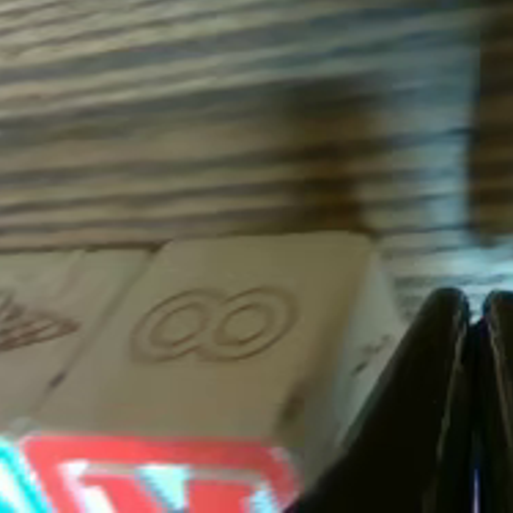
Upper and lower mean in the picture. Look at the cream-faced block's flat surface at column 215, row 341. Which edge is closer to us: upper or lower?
lower
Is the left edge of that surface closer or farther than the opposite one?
farther
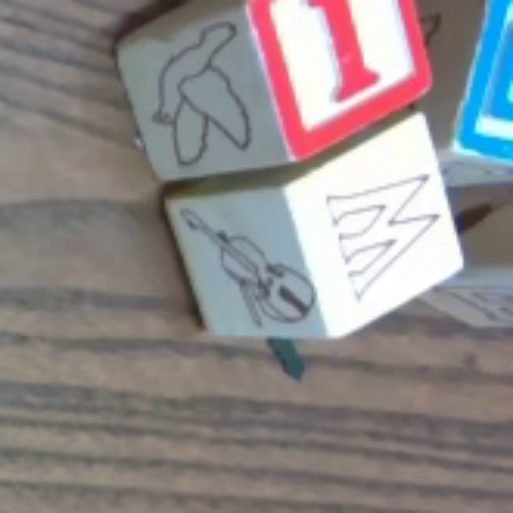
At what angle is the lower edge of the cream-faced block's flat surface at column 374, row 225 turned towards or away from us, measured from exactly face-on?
away by 2 degrees
